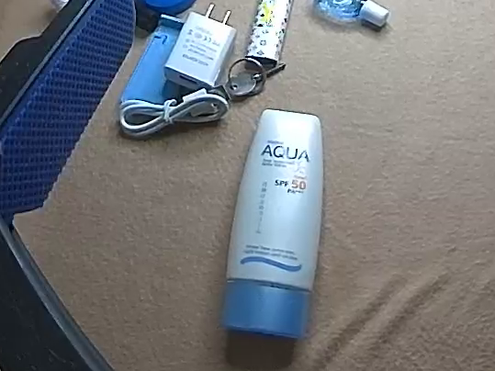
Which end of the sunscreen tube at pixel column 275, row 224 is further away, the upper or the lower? The upper end
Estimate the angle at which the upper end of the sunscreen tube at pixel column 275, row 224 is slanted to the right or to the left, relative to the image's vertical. 8 degrees to the right
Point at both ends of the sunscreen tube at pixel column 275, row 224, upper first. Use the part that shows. column 290, row 111 and column 260, row 334
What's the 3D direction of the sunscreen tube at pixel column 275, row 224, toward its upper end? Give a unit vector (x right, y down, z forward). (0.17, -0.93, 0.33)
